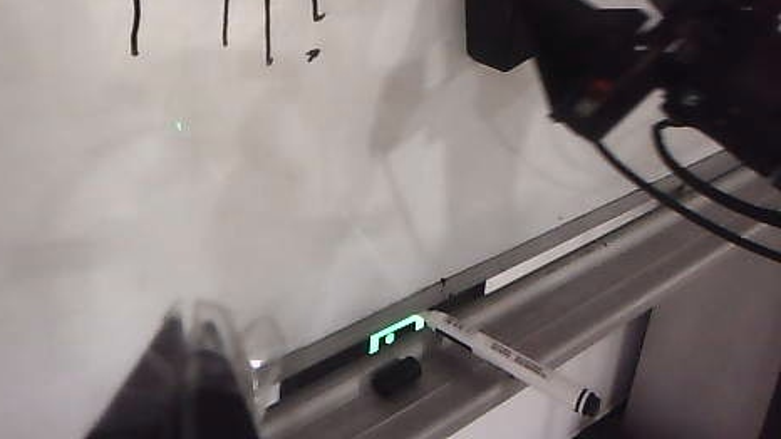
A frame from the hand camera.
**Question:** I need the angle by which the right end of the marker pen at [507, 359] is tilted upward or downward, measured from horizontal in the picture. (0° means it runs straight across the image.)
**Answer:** 28° downward

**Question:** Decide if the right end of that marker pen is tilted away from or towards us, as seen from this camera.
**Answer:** Towards us

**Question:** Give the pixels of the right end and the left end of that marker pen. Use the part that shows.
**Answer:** [599, 409] and [423, 314]

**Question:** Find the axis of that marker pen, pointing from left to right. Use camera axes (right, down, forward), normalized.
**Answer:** [0.78, 0.33, -0.52]

